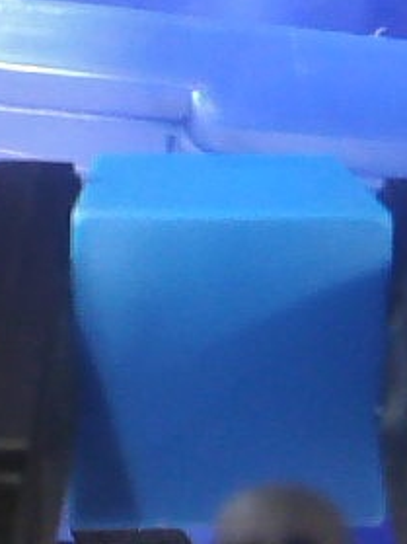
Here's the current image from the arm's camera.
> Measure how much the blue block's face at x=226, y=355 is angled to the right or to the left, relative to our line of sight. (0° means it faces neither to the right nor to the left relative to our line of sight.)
Right by 4°
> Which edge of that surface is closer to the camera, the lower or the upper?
Upper
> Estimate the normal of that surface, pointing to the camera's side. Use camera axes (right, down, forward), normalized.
(0.04, 0.43, -0.90)
